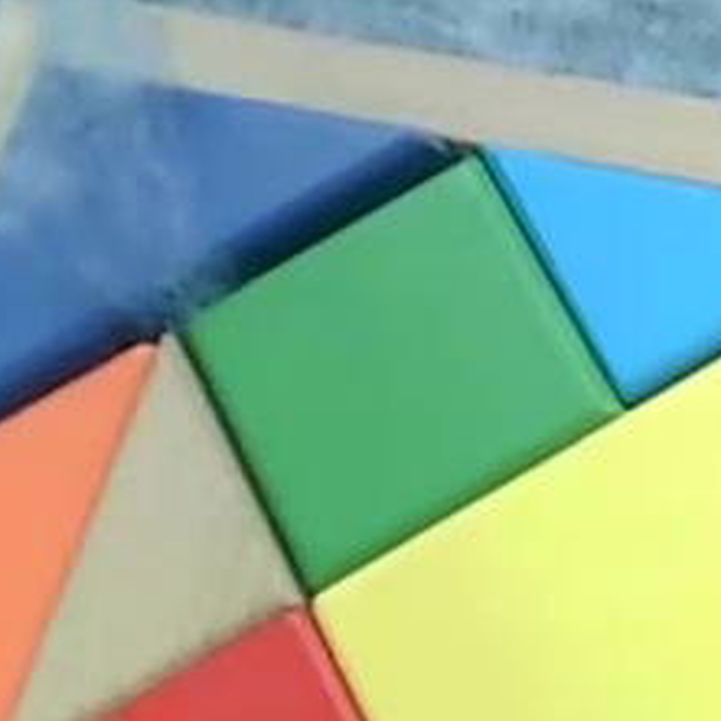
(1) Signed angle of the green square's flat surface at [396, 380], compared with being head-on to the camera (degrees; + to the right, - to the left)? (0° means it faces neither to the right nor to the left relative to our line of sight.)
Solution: -26
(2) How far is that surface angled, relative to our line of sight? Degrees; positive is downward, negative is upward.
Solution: -24
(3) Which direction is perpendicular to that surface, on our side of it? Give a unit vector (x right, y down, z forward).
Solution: [-0.42, -0.39, -0.82]
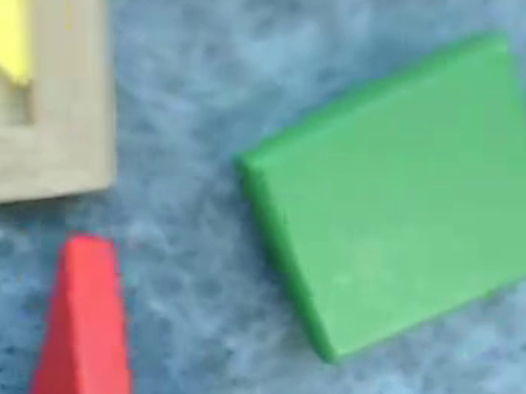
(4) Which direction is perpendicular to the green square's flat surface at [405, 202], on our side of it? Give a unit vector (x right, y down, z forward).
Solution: [0.24, 0.19, -0.95]
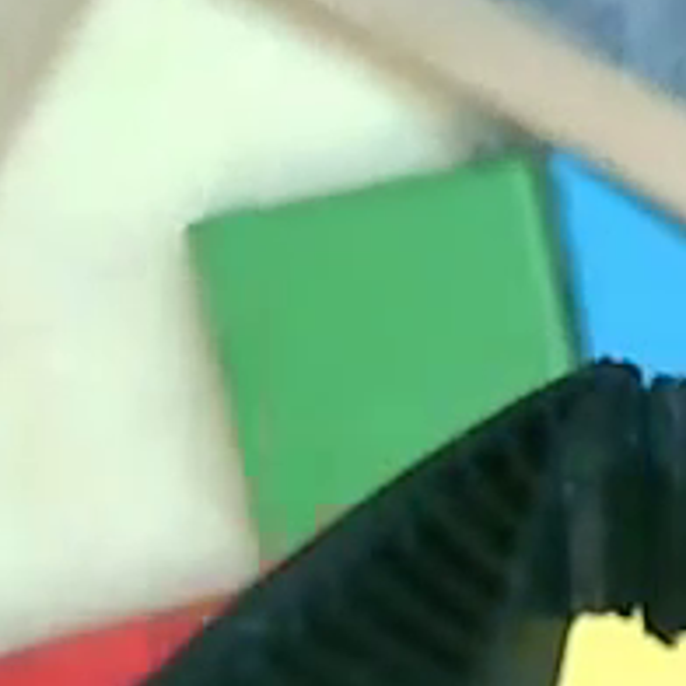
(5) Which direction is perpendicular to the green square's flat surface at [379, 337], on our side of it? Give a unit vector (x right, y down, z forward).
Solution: [-0.15, 0.23, -0.96]
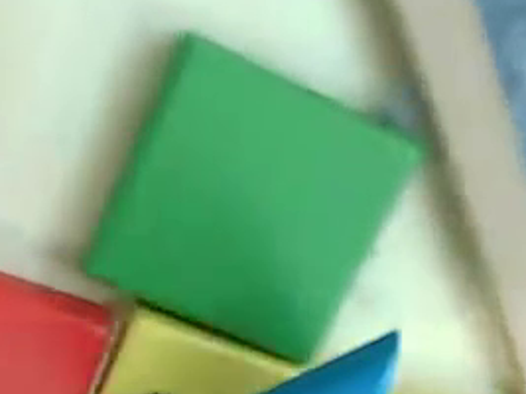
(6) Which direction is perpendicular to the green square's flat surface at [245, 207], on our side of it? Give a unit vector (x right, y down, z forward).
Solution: [0.15, 0.21, -0.96]
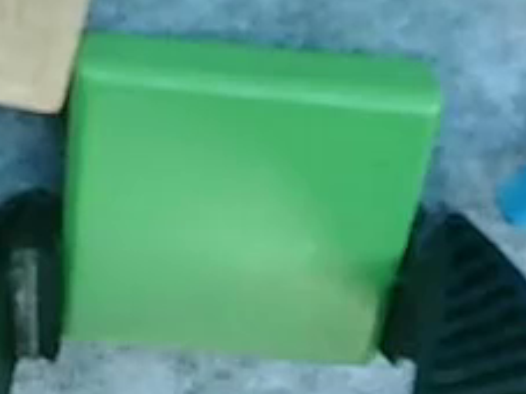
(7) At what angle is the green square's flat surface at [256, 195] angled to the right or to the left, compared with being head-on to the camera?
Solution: 4 degrees right
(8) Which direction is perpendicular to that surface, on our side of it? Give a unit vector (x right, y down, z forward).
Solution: [0.06, 0.63, -0.77]
